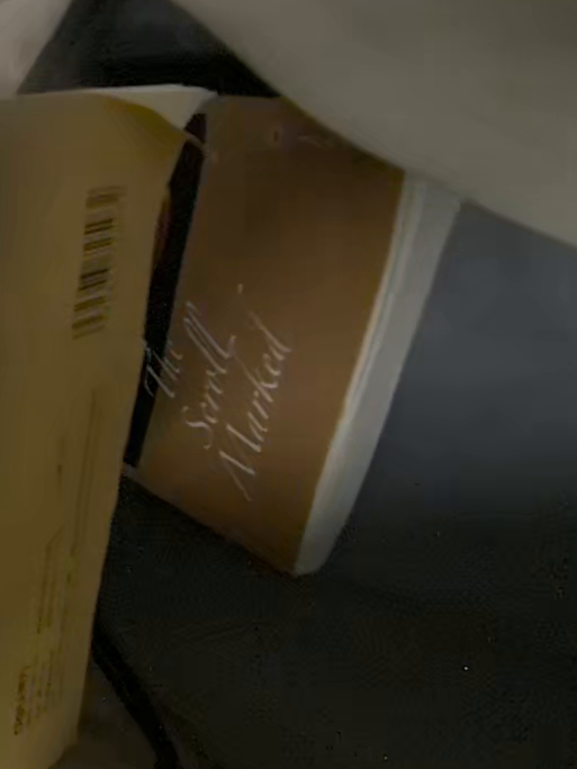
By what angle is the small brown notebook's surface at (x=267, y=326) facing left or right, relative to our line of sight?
27 degrees left.
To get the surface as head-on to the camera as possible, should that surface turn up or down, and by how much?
Turn it 9 degrees up.
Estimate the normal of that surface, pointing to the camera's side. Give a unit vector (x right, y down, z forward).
[-0.44, 0.17, -0.88]
